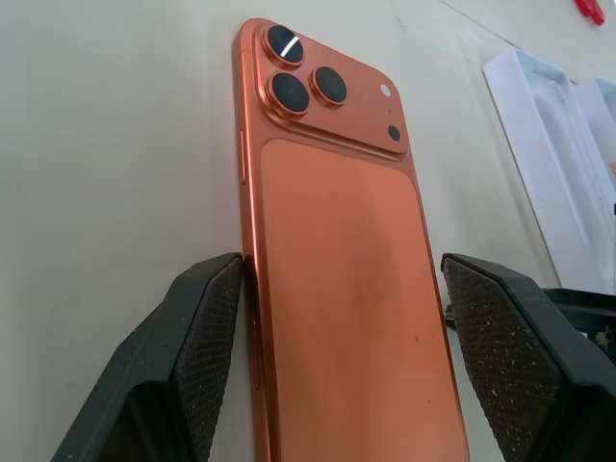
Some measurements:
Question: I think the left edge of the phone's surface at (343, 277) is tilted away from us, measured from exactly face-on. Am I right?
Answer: No

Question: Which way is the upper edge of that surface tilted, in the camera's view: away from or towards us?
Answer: Away

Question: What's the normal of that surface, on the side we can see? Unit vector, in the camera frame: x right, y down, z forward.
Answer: (0.56, -0.26, -0.78)

